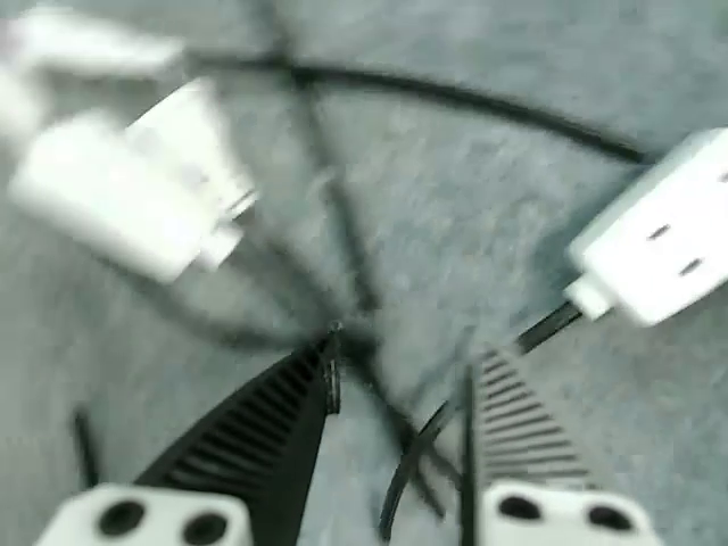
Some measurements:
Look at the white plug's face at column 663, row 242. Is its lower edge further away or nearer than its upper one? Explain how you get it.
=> Normal (right, down, forward): (-0.21, 0.25, -0.94)
Result: Further away
